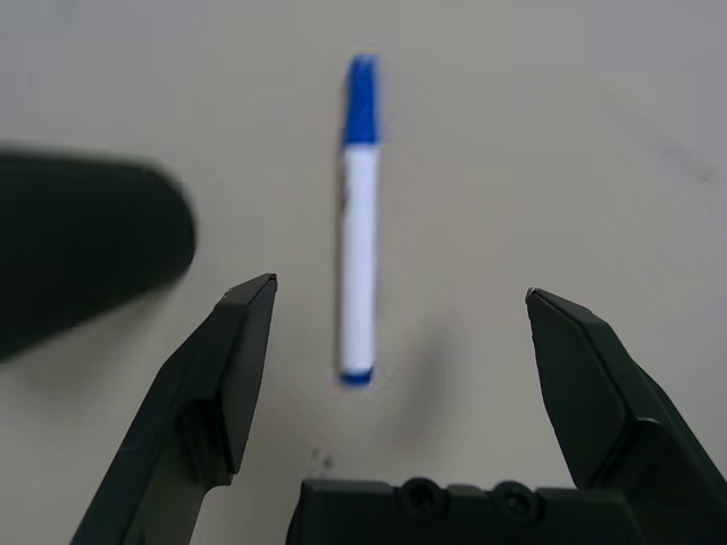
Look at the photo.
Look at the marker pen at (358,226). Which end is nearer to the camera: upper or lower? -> the upper end
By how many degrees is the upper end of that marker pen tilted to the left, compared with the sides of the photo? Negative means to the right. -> -2
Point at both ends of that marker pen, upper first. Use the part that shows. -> (364,54) and (353,386)
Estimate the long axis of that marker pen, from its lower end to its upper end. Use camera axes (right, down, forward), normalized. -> [0.04, -0.96, -0.27]
